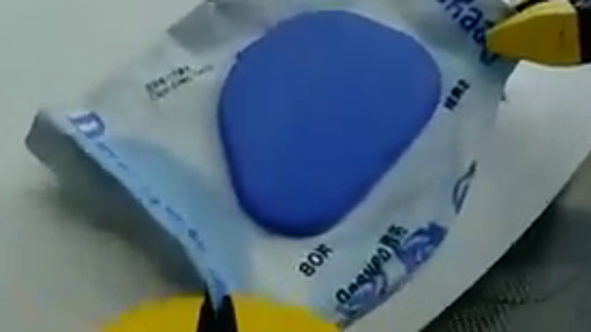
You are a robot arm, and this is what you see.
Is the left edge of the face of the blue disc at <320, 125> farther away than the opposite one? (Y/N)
N

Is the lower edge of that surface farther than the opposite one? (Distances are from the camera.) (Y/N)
N

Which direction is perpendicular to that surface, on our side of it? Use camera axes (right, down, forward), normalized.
[0.39, -0.32, -0.86]

